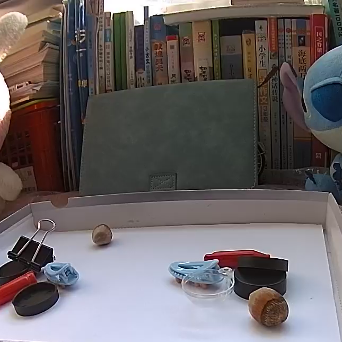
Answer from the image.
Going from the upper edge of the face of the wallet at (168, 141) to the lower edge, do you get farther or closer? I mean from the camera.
closer
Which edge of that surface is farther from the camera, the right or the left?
left
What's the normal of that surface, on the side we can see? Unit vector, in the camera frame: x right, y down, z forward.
x=-0.24, y=-0.29, z=-0.93
